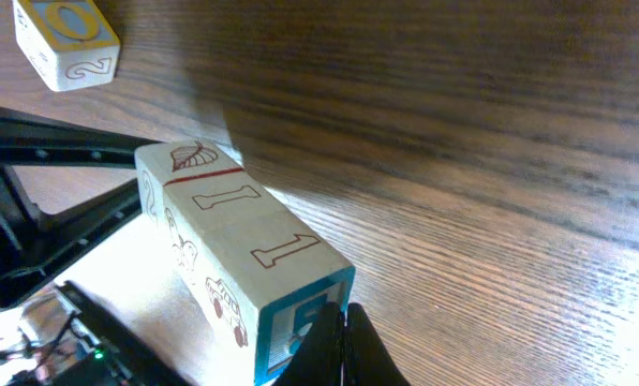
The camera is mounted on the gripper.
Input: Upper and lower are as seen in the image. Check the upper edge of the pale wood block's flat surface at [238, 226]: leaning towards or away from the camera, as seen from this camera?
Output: away
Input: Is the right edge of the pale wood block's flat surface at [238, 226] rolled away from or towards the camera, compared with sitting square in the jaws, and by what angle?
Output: away by 7 degrees
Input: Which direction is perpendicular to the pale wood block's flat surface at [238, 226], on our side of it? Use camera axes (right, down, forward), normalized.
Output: (0.09, -0.84, -0.53)
